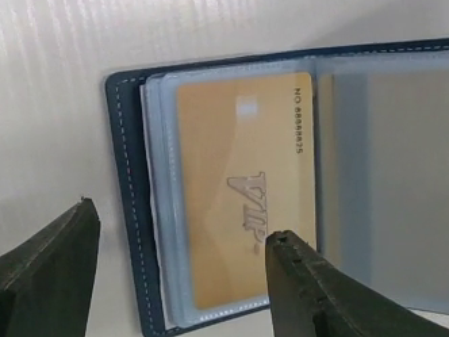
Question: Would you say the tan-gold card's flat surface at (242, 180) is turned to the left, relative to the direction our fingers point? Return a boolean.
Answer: false

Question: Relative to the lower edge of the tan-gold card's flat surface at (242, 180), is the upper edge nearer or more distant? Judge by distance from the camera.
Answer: nearer

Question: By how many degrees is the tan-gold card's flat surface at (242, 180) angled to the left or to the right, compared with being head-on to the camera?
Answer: right by 22 degrees

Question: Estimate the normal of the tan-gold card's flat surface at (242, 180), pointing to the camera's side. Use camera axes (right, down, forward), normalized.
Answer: (0.33, 0.19, -0.93)

